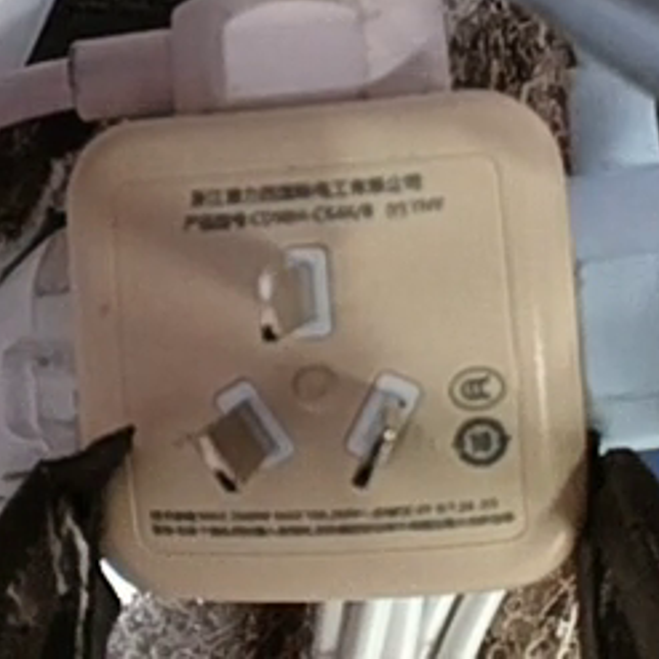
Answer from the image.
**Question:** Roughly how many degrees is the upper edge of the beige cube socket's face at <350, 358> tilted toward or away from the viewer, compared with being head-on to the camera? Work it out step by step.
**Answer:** Normal (right, down, forward): [-0.09, 0.08, -0.99]
Result: Toward the viewer by 7 degrees.

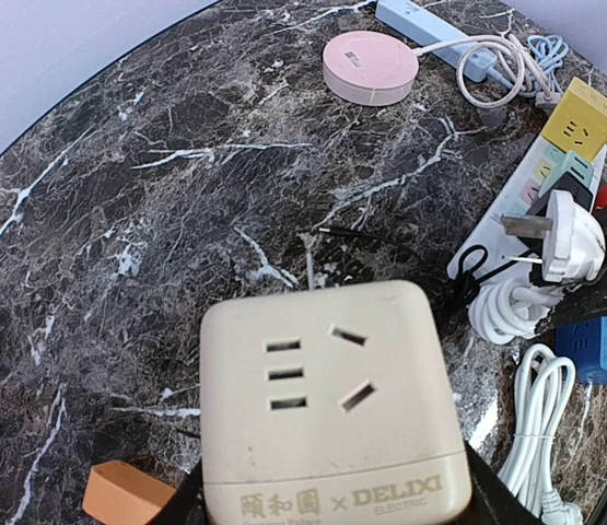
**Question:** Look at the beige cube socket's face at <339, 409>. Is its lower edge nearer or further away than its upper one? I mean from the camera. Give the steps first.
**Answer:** Normal (right, down, forward): [-0.06, -0.56, -0.83]
Result: Nearer.

